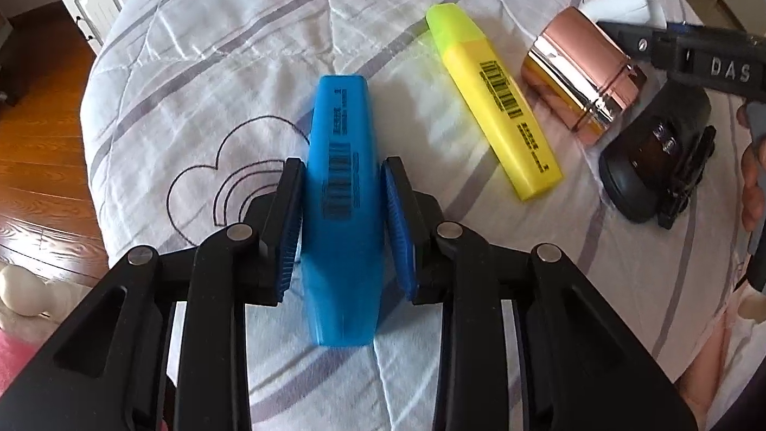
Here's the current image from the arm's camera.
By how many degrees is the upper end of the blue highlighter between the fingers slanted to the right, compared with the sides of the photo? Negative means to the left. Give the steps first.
Ends: upper (343, 74); lower (338, 346)
Result: 1
